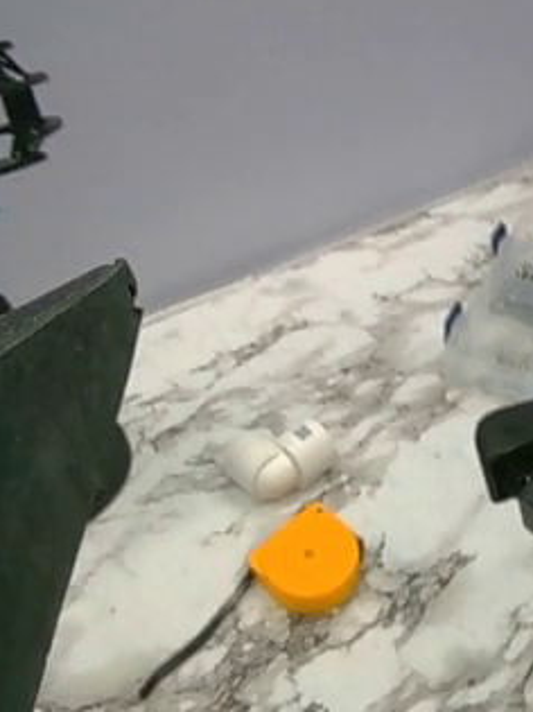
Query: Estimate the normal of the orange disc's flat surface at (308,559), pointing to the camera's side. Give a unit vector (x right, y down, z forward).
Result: x=-0.13, y=-0.70, z=-0.70
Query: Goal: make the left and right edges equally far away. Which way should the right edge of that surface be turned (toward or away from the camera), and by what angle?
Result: Turn it 7 degrees away from the camera
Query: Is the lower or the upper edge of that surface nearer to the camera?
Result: Lower
